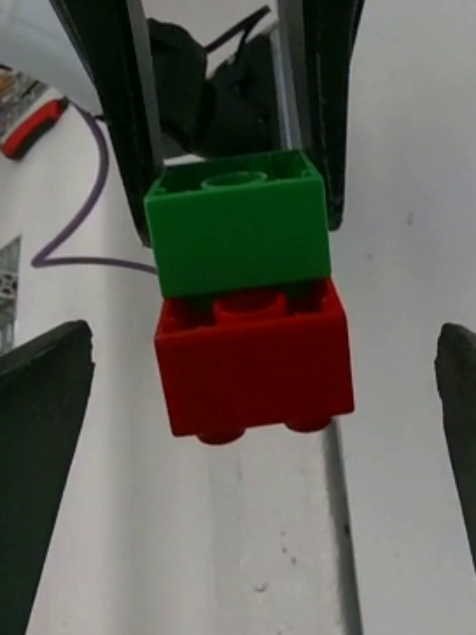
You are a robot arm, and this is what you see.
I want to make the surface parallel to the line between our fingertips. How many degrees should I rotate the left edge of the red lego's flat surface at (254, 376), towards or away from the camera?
turn it away from the camera by 3°
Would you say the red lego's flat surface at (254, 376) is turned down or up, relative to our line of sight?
down
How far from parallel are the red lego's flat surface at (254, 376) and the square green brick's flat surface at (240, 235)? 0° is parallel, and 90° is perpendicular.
2°
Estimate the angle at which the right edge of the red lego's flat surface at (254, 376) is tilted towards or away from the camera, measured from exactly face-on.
0°
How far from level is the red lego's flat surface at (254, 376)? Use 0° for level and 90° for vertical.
58°
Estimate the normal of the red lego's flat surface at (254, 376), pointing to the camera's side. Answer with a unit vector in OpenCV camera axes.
[-0.02, 0.42, -0.91]
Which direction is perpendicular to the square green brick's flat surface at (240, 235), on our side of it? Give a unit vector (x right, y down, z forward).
[-0.01, 0.39, -0.92]
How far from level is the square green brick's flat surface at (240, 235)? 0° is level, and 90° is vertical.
58°
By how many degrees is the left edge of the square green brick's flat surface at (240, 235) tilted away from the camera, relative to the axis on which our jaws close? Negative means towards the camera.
-4
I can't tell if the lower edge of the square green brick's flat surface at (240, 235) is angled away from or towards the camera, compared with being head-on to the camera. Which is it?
away from the camera
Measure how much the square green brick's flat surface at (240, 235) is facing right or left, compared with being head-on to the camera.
0°
